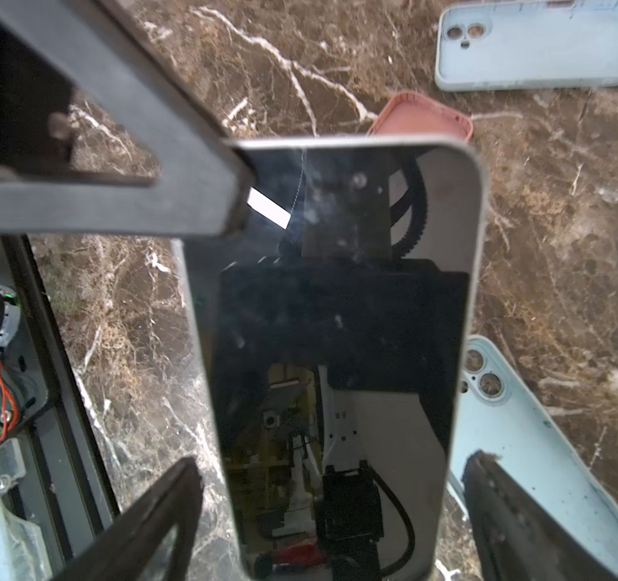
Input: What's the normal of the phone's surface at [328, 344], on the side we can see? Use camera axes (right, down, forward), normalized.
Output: [-0.08, 0.38, -0.92]
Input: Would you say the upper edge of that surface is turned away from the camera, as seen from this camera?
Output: nope
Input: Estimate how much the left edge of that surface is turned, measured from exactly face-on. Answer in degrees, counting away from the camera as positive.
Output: 1
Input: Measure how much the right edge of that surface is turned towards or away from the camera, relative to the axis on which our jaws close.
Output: towards by 1°
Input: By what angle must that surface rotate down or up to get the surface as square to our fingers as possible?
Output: turn it down by 5°
